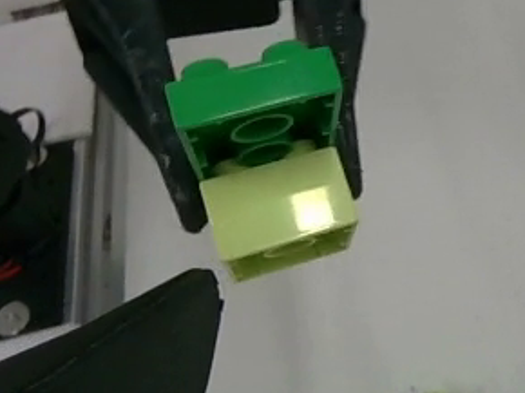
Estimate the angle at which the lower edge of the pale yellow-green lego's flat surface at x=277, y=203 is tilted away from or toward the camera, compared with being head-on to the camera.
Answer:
Toward by 3°
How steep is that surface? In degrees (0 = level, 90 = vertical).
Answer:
34°
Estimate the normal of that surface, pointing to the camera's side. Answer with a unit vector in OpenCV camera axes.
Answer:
(-0.02, -0.07, -1.00)
